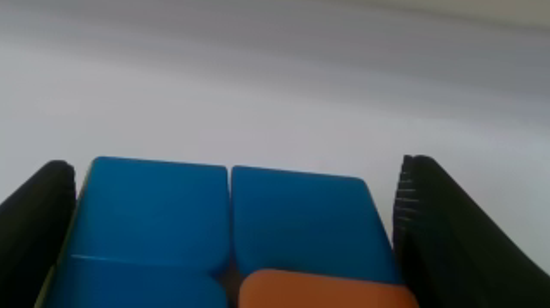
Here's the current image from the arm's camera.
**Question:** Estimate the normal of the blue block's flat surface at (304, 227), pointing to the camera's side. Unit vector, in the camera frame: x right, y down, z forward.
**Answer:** (0.10, -0.74, -0.66)

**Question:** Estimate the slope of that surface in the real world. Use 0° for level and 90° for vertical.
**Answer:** 10 degrees.

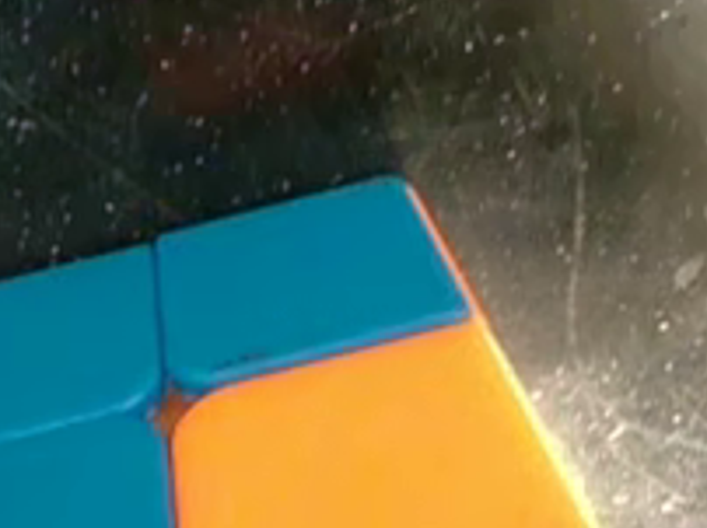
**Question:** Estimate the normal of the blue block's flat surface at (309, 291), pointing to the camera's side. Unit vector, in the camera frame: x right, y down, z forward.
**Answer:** (-0.20, -0.82, -0.53)

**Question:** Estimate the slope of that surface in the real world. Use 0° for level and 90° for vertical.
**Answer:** 90 degrees.

